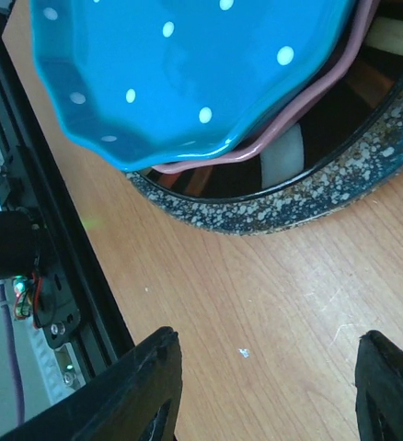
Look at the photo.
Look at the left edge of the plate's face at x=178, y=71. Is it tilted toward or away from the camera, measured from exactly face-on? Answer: Away.
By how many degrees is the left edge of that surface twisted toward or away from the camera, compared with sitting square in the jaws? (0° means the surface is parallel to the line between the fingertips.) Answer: 29° away.
